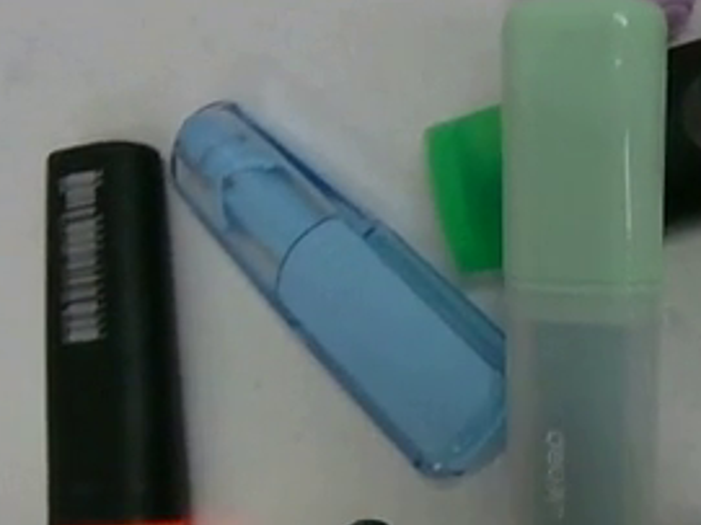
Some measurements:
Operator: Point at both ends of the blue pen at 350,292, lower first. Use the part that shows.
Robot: 500,448 and 186,120
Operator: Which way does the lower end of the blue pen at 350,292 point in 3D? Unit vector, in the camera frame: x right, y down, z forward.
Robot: [0.61, 0.64, -0.47]
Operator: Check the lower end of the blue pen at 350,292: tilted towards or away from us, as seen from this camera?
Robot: Towards.
